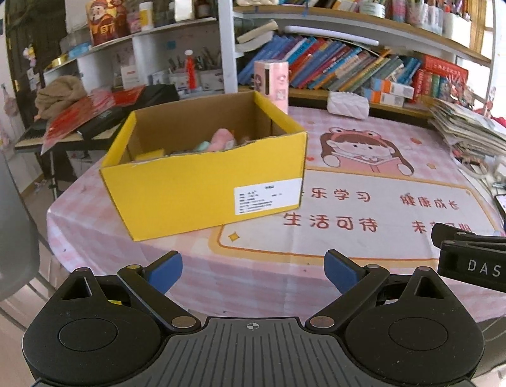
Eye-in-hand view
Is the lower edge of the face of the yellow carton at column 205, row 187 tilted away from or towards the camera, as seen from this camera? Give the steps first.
Normal (right, down, forward): (0.27, 0.60, -0.75)
Result: Away
